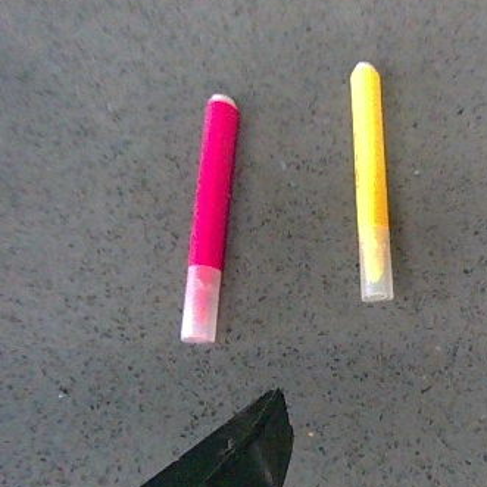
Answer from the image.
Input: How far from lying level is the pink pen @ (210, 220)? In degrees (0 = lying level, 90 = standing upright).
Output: 1 degree
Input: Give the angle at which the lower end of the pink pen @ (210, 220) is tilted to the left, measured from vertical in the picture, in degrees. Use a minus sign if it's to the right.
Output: 6
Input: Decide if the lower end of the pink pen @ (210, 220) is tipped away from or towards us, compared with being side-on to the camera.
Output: Towards us
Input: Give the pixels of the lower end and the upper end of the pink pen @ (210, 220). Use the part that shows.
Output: (197, 342) and (224, 95)
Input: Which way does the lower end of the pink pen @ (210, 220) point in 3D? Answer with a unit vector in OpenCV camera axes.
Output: [-0.09, 0.93, -0.35]
